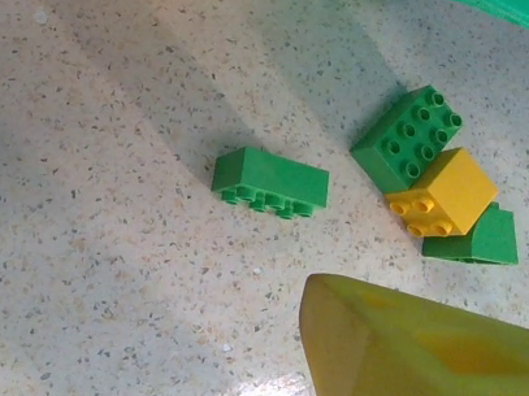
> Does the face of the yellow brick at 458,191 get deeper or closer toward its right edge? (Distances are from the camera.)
Deeper.
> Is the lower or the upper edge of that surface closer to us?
Lower.
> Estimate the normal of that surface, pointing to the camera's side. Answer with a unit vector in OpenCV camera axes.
[0.50, -0.13, -0.86]
